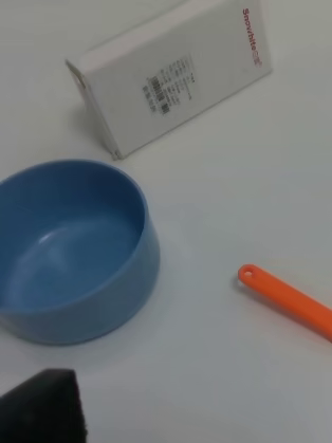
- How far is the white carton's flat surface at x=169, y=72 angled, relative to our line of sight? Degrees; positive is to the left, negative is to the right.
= -33
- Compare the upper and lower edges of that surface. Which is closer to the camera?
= the upper edge
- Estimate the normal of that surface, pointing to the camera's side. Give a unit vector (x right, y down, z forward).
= x=0.51, y=0.53, z=-0.68
